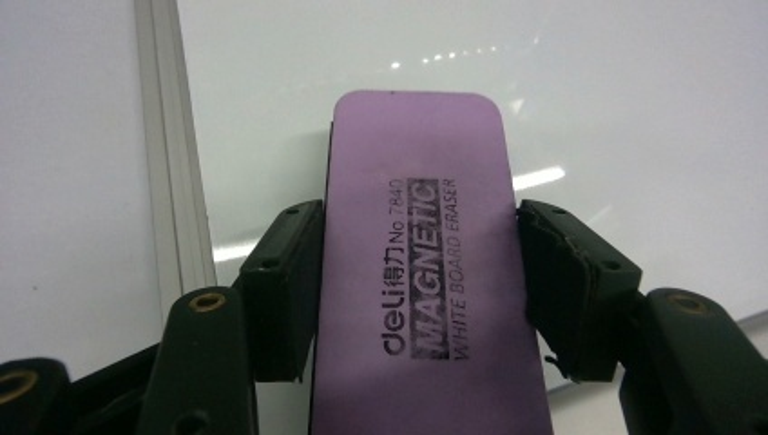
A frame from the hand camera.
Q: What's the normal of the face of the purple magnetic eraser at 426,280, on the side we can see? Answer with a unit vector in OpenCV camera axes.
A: (0.03, -0.42, -0.91)
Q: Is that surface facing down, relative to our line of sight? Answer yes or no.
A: No.
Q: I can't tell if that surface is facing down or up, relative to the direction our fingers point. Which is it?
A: Up.
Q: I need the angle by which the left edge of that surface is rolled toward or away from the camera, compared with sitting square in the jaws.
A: Toward by 2 deg.
